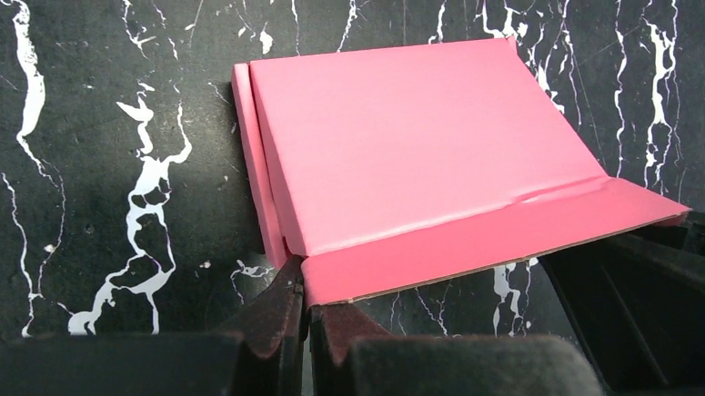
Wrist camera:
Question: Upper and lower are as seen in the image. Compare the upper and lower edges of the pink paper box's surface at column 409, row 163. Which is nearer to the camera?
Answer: the lower edge

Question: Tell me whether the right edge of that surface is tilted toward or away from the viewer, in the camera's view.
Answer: away from the viewer

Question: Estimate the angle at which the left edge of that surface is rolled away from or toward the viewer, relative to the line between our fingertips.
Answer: toward the viewer by 6°

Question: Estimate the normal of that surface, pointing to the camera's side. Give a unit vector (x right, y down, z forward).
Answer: [0.20, -0.49, -0.85]

